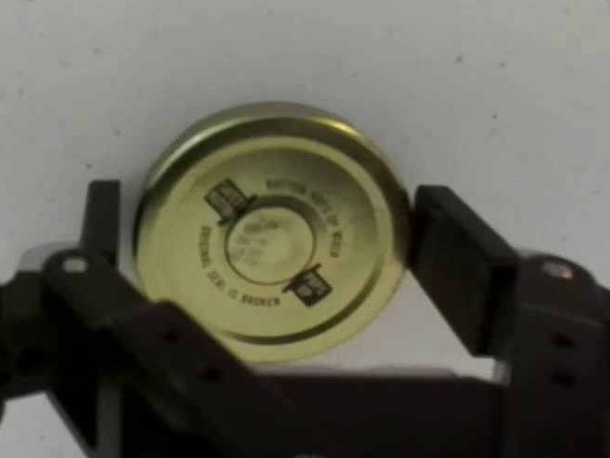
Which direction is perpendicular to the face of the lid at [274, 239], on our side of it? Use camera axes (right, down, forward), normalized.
x=0.23, y=0.37, z=-0.90
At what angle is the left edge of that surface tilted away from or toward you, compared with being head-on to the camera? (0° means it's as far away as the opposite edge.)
toward by 12 degrees
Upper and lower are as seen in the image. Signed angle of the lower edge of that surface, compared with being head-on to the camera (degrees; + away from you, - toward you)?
23
